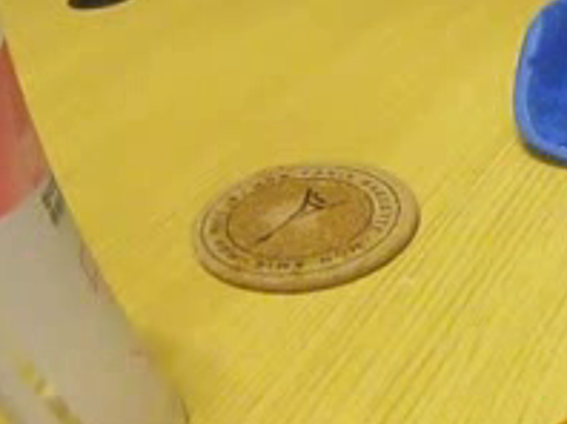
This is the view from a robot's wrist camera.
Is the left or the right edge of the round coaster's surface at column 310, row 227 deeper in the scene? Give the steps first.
Normal (right, down, forward): x=-0.25, y=-0.82, z=-0.51
Result: left
